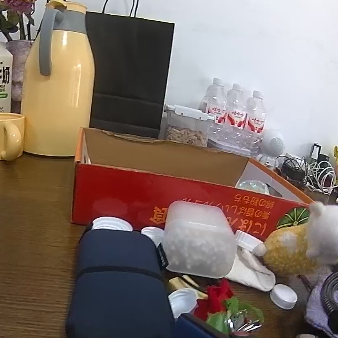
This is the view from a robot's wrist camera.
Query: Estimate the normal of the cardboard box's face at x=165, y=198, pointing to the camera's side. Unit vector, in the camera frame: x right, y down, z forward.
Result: (0.23, 0.34, -0.91)
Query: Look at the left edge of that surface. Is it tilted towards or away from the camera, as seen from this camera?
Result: Towards
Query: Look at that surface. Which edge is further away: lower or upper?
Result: Lower
